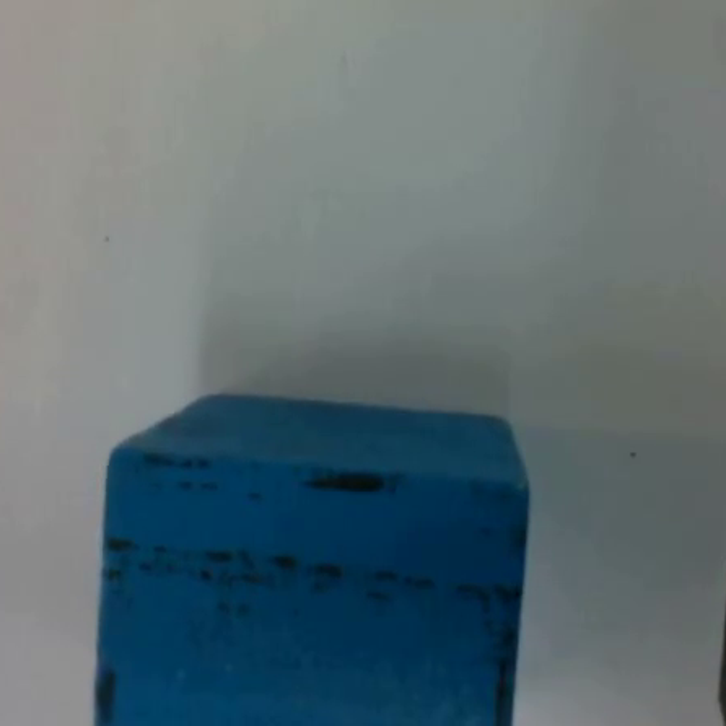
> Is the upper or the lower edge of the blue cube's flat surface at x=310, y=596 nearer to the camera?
upper
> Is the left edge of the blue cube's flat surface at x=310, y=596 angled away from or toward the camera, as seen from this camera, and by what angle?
10 degrees away
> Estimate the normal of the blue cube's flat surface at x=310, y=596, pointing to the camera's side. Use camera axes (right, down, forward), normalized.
x=-0.11, y=0.07, z=-0.99
